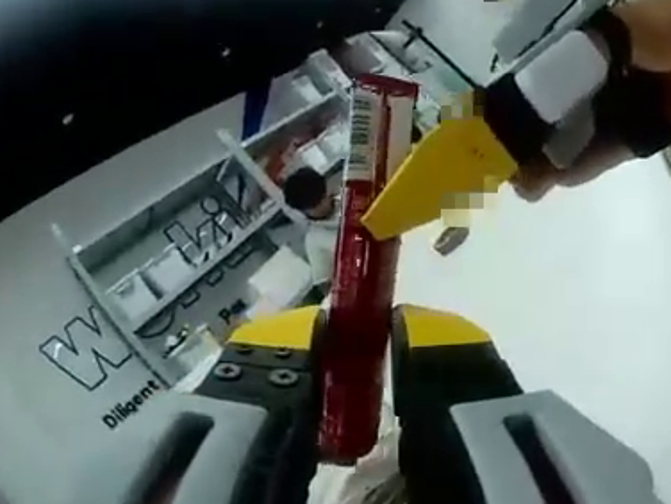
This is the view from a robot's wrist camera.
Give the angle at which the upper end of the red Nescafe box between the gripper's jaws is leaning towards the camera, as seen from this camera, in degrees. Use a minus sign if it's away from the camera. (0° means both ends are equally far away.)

5

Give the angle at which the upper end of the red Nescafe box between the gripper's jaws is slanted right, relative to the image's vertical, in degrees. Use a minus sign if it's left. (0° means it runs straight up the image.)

5

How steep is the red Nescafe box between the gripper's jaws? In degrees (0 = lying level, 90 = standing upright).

40 degrees

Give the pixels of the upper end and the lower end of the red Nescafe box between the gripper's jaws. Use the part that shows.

(379, 75) and (346, 464)

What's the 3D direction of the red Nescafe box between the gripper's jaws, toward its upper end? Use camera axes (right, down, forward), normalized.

x=0.09, y=-1.00, z=-0.01

